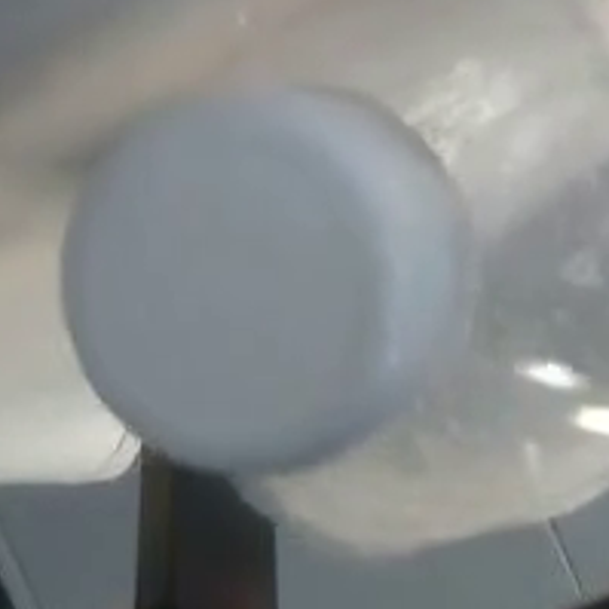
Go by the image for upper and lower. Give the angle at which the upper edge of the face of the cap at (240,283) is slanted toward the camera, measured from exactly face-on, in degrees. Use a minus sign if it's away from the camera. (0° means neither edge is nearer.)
5
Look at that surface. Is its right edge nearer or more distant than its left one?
Nearer
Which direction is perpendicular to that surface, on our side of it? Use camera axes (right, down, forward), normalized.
x=-0.29, y=0.10, z=-0.95
